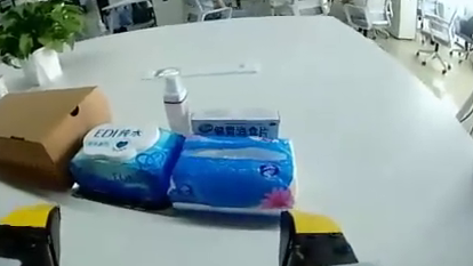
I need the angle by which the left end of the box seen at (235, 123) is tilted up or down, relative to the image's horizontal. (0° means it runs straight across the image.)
0°
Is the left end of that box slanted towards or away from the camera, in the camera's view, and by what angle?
away by 3°
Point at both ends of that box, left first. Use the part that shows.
(191, 123) and (279, 122)
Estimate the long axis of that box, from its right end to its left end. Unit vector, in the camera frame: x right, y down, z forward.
x=-1.00, y=-0.01, z=0.04
